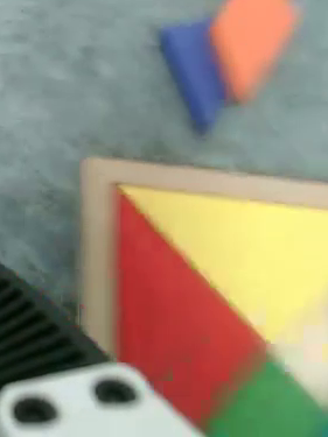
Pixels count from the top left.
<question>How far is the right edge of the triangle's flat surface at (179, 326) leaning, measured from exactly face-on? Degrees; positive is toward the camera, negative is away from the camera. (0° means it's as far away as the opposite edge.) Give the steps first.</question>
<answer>Normal (right, down, forward): x=0.41, y=-0.18, z=-0.89
Result: -25</answer>
